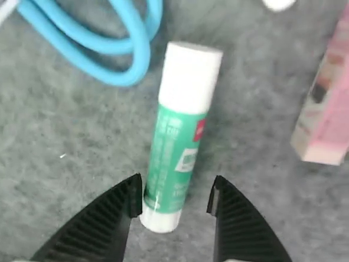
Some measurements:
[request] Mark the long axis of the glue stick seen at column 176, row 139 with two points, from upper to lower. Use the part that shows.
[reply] column 196, row 44 and column 156, row 232
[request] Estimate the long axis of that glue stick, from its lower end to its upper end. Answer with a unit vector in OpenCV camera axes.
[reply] [0.18, -0.89, -0.42]
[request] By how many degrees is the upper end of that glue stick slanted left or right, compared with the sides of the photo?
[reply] 12 degrees right.
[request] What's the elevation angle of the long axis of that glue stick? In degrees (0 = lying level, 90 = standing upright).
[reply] 2 degrees.
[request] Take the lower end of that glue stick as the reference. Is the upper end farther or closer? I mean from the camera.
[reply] Closer.
